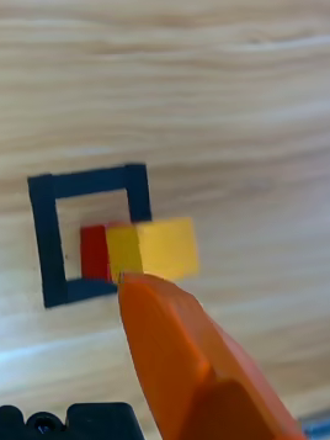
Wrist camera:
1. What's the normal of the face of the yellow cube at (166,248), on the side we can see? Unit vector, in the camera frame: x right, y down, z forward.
x=0.58, y=-0.07, z=-0.81
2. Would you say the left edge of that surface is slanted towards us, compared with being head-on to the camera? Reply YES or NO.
YES
